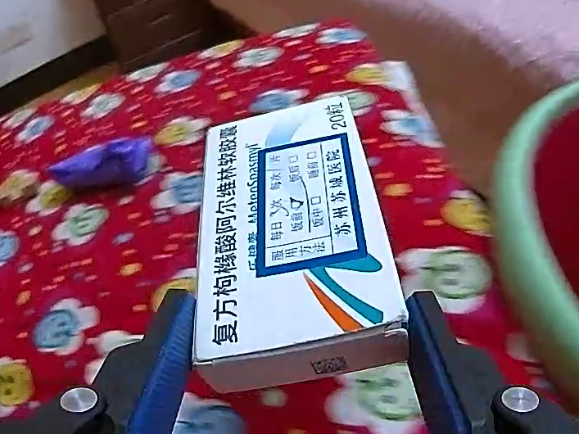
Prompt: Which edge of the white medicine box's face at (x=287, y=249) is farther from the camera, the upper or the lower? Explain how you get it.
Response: Normal (right, down, forward): [-0.23, -0.65, -0.73]
Result: Upper.

